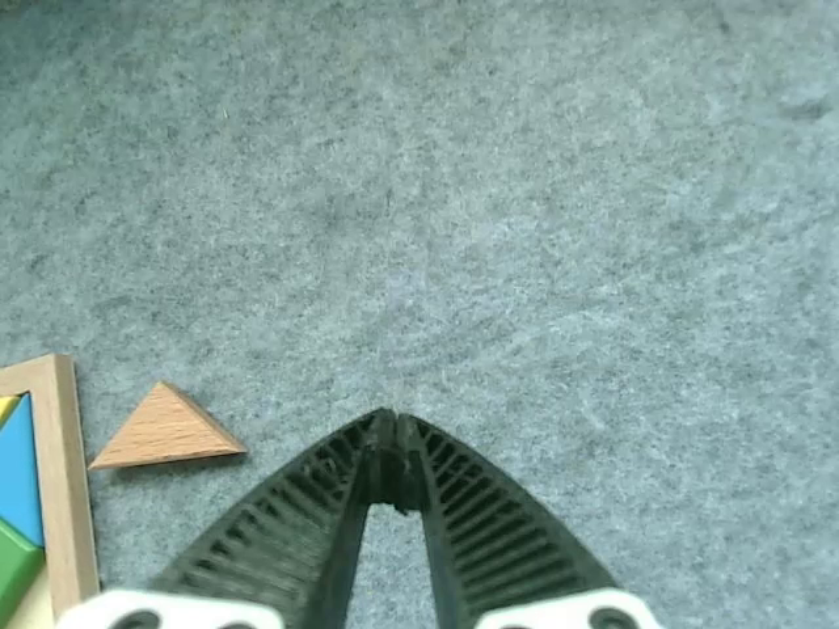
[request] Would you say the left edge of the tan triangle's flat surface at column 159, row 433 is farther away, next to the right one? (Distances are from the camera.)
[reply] yes
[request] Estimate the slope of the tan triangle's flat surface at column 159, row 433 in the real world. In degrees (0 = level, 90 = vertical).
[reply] 1°
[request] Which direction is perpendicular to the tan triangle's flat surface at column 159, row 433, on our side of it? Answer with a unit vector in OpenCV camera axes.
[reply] (-0.14, -0.23, -0.96)
